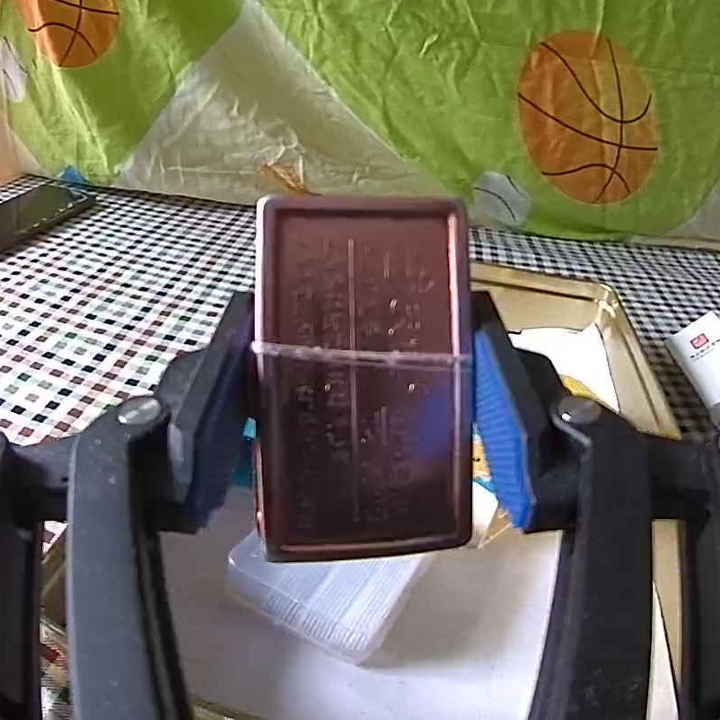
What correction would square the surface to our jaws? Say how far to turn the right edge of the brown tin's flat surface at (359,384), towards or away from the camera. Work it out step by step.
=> Normal (right, down, forward): x=0.12, y=0.04, z=-0.99
Line between the fingertips: x=1.00, y=0.00, z=0.02
Result: Turn it towards the camera by 6 deg.
